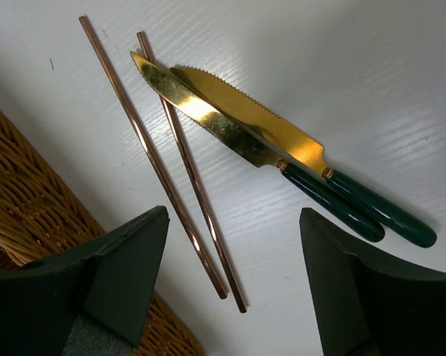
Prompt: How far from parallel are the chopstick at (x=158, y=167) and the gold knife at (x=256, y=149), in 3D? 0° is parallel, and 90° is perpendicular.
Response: 37°

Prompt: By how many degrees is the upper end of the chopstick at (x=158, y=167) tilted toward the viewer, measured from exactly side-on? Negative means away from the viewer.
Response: 16

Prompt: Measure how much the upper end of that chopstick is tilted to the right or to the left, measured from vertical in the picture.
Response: left by 27°

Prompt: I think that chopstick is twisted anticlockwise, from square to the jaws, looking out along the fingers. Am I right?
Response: yes

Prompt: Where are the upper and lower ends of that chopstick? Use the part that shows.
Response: (x=82, y=16) and (x=226, y=297)

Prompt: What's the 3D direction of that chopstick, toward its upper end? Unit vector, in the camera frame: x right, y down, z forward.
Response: x=-0.37, y=-0.86, z=-0.34

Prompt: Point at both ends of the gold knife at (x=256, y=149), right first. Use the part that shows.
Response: (x=382, y=237) and (x=127, y=59)

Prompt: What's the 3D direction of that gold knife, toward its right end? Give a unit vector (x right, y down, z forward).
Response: x=0.83, y=0.56, z=0.03

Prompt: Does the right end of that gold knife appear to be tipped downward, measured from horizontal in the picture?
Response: yes

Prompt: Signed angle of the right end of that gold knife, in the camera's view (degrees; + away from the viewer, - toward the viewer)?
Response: 5

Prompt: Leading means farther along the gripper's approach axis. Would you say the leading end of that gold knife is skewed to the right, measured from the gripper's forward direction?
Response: no

